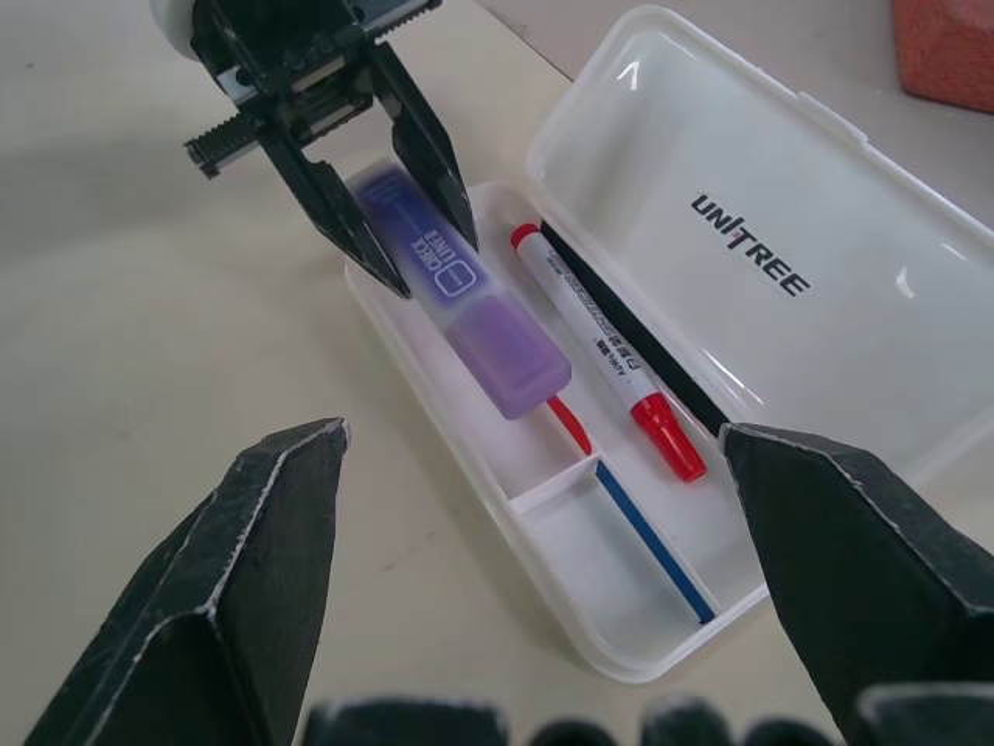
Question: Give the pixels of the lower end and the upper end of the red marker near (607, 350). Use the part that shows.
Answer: (698, 478) and (520, 226)

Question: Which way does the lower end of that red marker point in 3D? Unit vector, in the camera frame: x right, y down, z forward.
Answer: x=0.44, y=0.76, z=-0.48

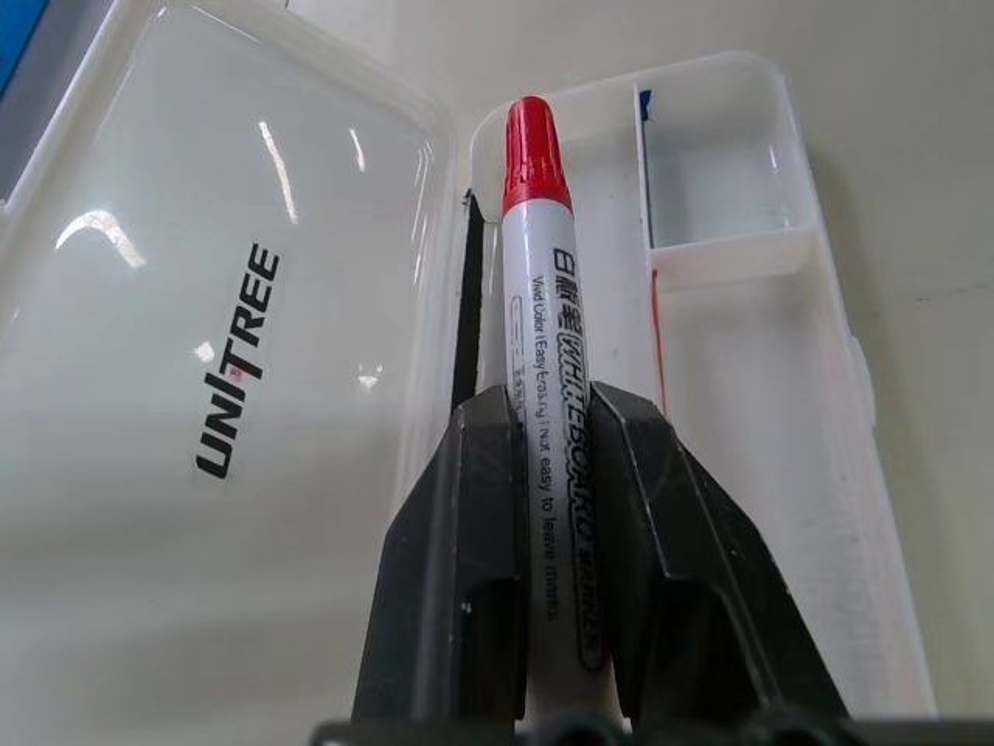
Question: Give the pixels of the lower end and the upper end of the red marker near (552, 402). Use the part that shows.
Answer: (575, 722) and (528, 96)

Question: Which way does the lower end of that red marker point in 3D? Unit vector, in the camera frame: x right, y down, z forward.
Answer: x=0.02, y=0.87, z=-0.50

